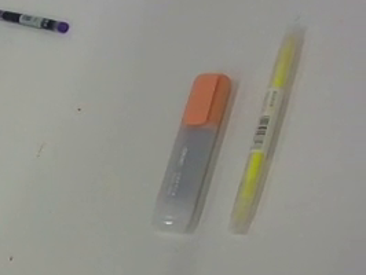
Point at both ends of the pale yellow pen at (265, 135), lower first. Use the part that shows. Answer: (238, 233) and (294, 27)
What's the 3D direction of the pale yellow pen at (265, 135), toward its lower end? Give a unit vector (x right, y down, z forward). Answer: (-0.22, 0.83, -0.51)
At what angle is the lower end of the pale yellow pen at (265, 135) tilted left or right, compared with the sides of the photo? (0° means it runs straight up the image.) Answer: 15 deg left
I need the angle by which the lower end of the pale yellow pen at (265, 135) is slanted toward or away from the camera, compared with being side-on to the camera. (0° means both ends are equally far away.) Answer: 33 deg toward
